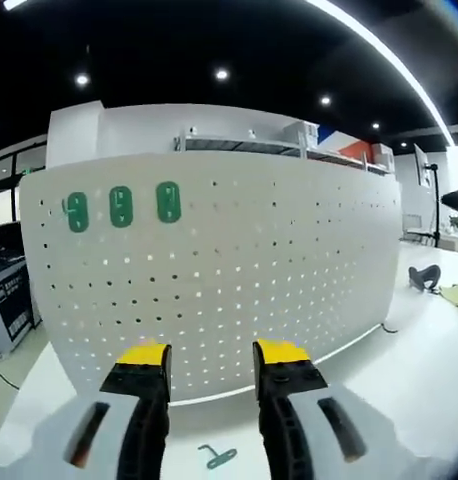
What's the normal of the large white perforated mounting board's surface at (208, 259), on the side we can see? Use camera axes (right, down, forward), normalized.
x=0.33, y=0.14, z=-0.93
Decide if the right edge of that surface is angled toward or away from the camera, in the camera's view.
Away from the camera.
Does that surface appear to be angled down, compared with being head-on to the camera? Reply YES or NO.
YES
